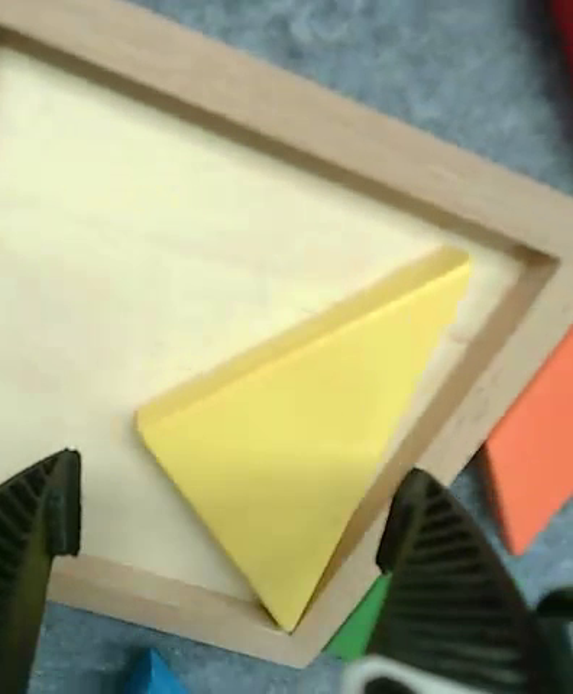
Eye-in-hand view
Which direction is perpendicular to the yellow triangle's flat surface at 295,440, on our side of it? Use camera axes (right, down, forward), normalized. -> (0.24, 0.46, -0.86)
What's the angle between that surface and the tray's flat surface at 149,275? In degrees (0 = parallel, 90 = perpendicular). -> 2°
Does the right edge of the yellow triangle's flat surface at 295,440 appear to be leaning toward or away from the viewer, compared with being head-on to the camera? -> away
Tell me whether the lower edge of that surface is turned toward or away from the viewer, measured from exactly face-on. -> away
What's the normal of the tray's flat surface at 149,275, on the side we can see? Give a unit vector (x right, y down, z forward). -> (0.20, 0.45, -0.87)
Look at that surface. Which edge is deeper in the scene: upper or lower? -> lower
